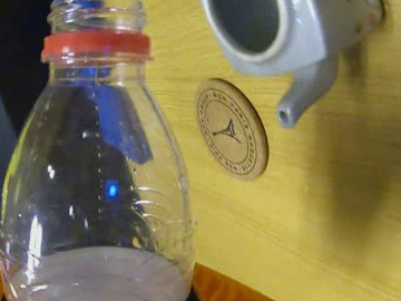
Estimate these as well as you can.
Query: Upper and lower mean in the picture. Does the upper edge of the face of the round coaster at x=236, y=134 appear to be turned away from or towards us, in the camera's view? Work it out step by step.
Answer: Normal (right, down, forward): x=-0.83, y=0.40, z=-0.38
Result: towards us
